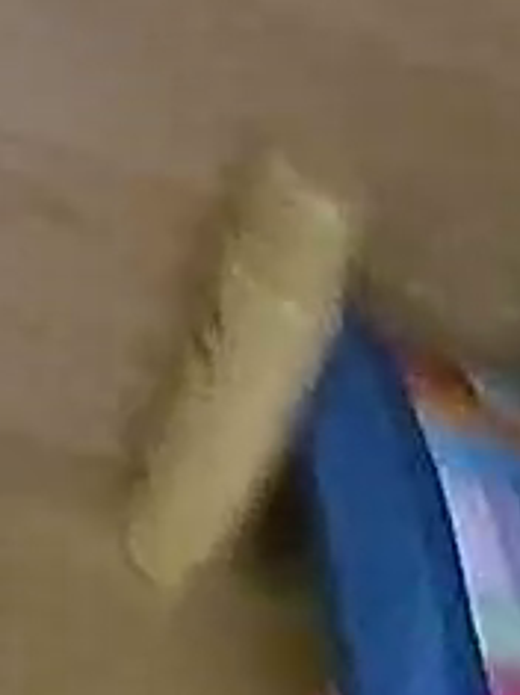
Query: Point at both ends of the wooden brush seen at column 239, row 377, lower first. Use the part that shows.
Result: column 153, row 584 and column 317, row 167
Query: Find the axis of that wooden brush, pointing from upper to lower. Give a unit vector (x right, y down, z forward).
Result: x=-0.37, y=0.85, z=0.39
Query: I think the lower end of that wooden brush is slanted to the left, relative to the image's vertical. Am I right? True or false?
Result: true
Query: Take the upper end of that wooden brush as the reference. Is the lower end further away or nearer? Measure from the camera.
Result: further away
